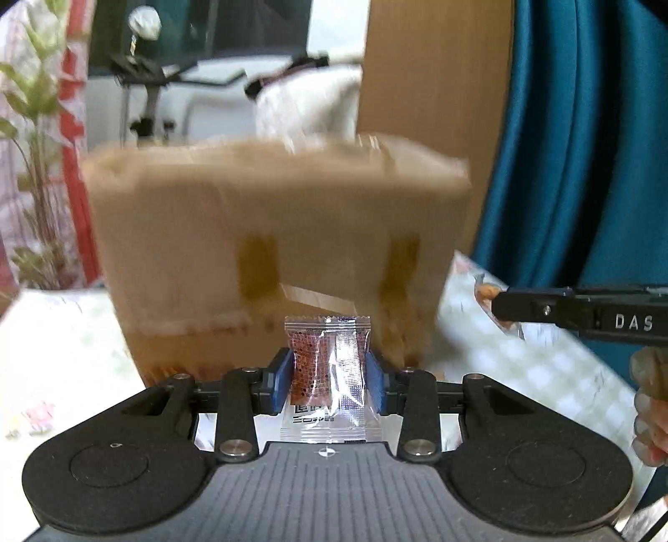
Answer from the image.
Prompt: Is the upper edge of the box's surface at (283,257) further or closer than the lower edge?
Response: closer

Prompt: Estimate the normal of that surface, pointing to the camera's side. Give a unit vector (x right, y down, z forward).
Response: x=0.25, y=0.51, z=-0.82

